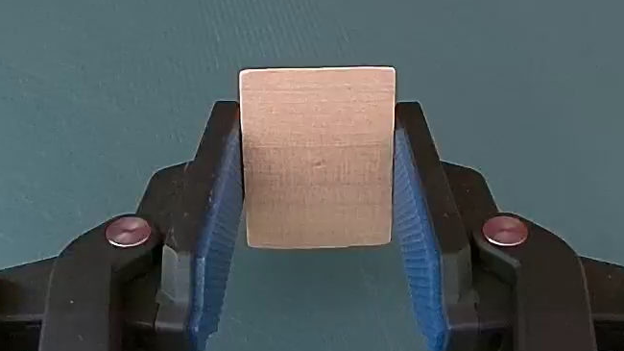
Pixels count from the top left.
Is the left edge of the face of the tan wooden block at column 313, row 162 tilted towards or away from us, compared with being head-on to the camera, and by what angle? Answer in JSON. {"direction": "away", "degrees": 1}
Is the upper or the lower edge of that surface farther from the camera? the lower edge
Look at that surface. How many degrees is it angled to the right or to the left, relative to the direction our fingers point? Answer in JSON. {"direction": "left", "degrees": 1}
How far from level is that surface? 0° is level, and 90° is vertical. 50 degrees
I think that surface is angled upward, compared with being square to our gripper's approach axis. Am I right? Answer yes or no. yes
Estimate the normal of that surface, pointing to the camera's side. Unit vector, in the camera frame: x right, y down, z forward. [-0.02, 0.41, -0.91]
